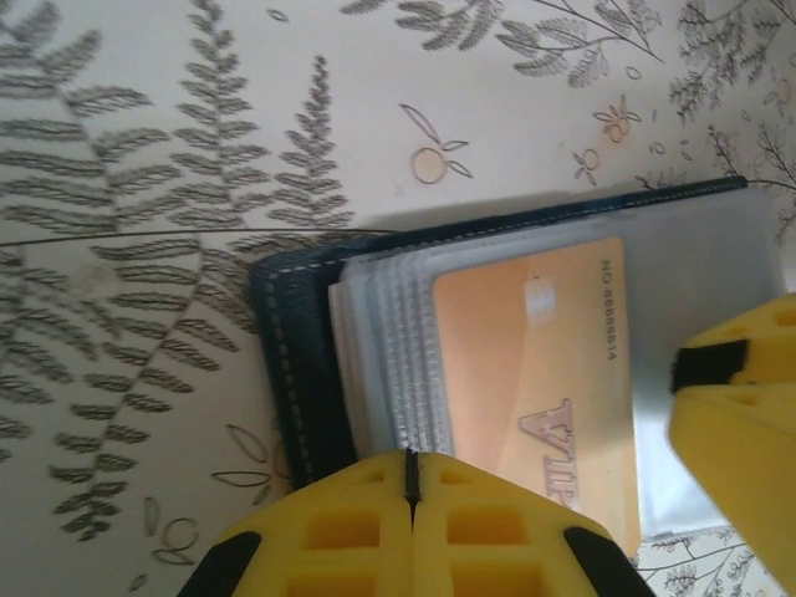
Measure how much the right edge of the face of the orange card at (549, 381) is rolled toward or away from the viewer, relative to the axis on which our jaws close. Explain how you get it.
Normal (right, down, forward): x=0.43, y=0.10, z=-0.90
Line between the fingertips: x=1.00, y=-0.02, z=-0.02
Result: Away by 27 degrees
